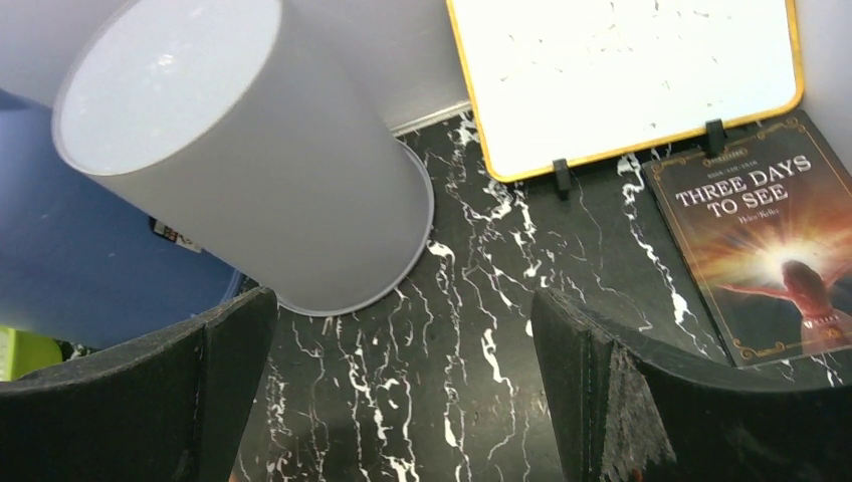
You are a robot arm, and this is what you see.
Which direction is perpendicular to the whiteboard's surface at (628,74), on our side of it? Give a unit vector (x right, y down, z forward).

(-0.18, 0.18, -0.97)

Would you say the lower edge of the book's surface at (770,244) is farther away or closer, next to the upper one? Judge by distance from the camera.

Closer

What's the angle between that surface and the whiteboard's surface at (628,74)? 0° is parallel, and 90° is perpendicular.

33°

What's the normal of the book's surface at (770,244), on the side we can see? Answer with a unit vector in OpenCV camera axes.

(-0.35, -0.36, -0.87)

